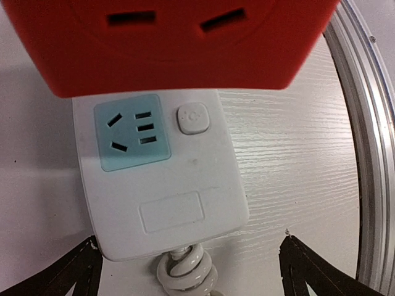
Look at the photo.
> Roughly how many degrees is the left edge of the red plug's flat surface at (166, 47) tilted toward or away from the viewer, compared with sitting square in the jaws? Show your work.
Normal (right, down, forward): (0.07, 0.91, -0.40)
Line between the fingertips: (1.00, 0.00, 0.02)
Result: toward by 4°
